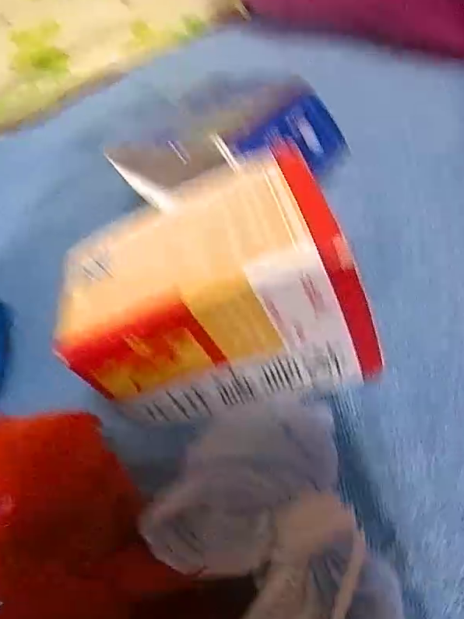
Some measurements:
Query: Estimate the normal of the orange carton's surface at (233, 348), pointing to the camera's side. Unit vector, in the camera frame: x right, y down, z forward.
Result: (0.06, 0.69, -0.72)
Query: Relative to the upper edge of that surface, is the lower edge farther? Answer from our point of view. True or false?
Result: True
